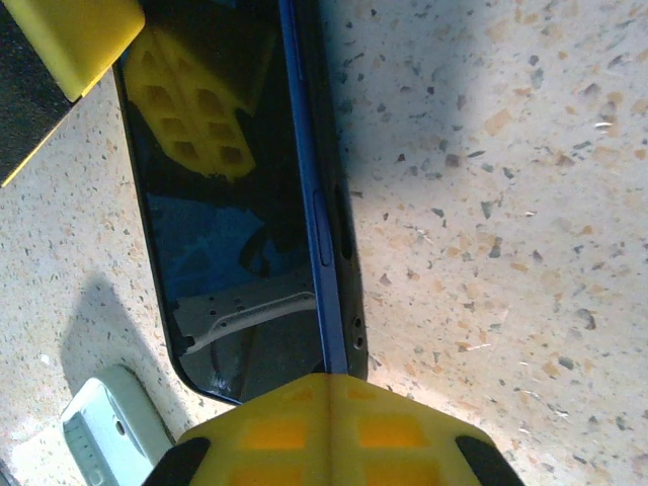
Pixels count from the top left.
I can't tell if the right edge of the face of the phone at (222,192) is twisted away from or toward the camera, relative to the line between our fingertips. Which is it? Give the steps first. Normal (right, down, forward): [-0.48, 0.18, -0.86]
Line between the fingertips: [1.00, -0.01, -0.01]
Result: toward
